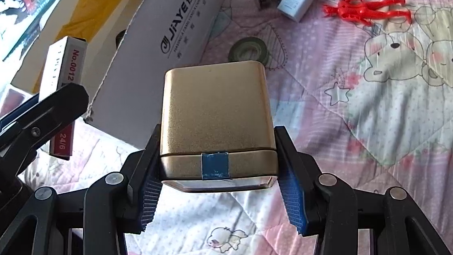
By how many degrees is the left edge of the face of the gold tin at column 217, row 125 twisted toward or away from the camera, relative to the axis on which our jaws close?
Away by 8 degrees
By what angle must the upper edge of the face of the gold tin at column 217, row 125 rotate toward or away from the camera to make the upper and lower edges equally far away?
Turn it toward the camera by 18 degrees
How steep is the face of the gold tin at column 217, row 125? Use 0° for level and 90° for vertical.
12 degrees
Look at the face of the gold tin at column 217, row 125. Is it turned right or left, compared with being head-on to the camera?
Left
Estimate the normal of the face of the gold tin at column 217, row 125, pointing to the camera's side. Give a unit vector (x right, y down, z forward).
[-0.11, -0.31, -0.95]
